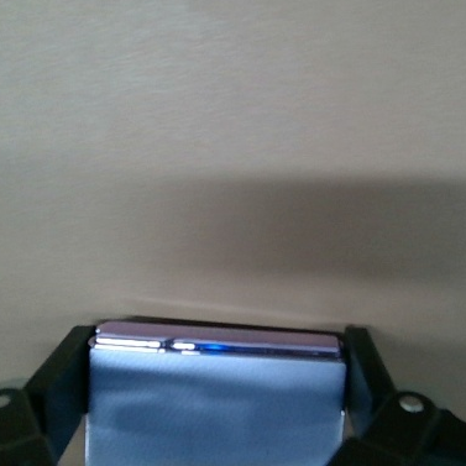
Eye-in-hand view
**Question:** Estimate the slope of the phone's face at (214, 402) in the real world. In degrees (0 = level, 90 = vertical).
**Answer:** 4°.

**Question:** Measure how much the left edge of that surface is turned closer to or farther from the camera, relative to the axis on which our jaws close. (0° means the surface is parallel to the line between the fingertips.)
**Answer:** 0°.

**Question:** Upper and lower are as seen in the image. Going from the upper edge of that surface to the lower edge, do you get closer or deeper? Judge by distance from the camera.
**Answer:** Deeper.

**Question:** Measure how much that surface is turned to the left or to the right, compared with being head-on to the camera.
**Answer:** 4° left.

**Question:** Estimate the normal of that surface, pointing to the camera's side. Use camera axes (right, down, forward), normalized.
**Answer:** x=-0.03, y=0.16, z=-0.99

